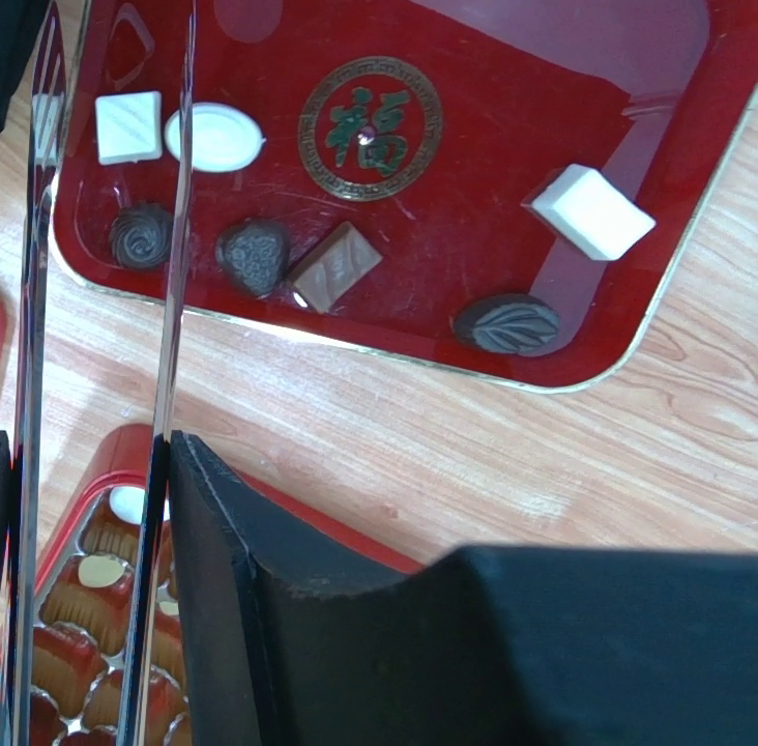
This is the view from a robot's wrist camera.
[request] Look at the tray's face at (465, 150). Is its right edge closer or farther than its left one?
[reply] farther
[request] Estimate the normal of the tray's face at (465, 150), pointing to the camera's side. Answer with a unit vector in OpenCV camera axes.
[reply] [0.24, 0.27, -0.93]
